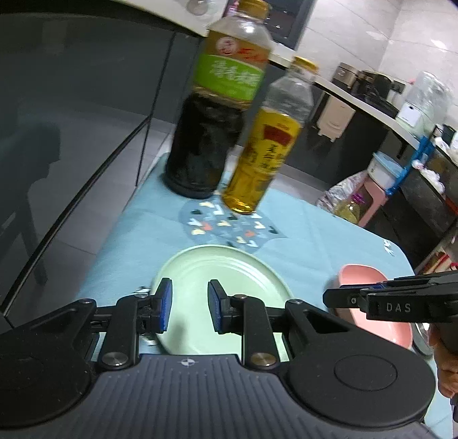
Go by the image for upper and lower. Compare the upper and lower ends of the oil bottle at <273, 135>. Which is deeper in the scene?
the lower end
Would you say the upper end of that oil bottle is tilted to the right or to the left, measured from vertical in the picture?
to the right
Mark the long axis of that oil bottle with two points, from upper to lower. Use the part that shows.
<308, 60> and <234, 210>
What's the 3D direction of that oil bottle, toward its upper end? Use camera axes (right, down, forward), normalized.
x=0.40, y=-0.75, z=-0.53
